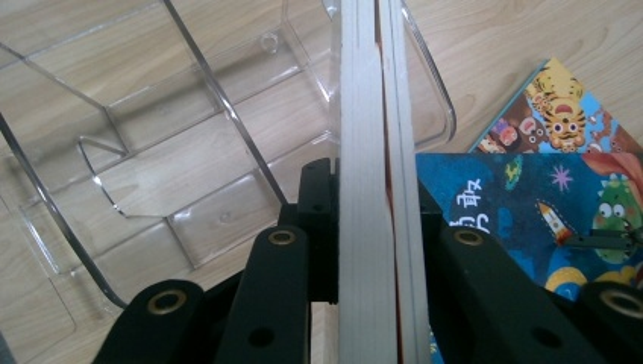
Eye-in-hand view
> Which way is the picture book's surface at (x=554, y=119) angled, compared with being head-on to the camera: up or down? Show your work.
Normal (right, down, forward): (0.15, -0.07, -0.99)
Result: Up.
